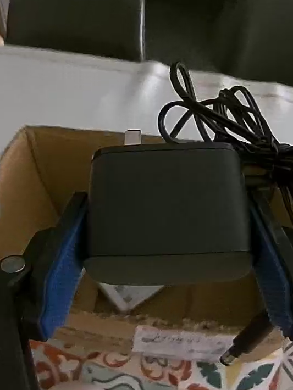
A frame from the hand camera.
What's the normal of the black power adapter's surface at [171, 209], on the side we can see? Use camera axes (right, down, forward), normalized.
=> (-0.13, -0.51, -0.85)
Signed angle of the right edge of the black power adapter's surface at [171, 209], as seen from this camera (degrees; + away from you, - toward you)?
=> -4
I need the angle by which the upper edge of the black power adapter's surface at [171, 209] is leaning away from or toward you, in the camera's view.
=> 28° away
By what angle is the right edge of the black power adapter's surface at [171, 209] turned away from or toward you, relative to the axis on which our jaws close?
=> 5° toward
